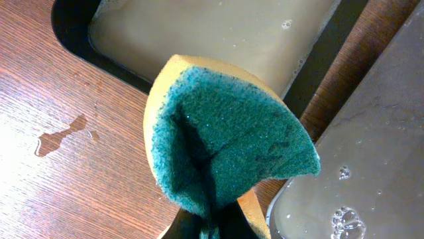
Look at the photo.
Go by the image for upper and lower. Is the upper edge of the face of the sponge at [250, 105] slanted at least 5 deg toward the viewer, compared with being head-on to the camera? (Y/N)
Y
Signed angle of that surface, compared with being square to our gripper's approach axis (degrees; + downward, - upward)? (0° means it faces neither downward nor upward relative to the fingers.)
-10
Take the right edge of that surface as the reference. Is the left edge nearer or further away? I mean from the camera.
nearer
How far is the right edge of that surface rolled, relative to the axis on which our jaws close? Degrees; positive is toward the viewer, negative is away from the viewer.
-10
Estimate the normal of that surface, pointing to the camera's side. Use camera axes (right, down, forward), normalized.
x=0.17, y=0.28, z=-0.95
